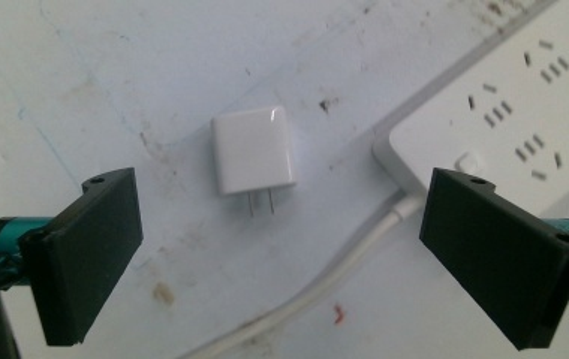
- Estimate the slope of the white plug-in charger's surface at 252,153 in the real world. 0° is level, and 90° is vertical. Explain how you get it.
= Normal (right, down, forward): (0.04, -0.13, -0.99)
Up: (0.03, -0.13, -0.99)
Result: 1°
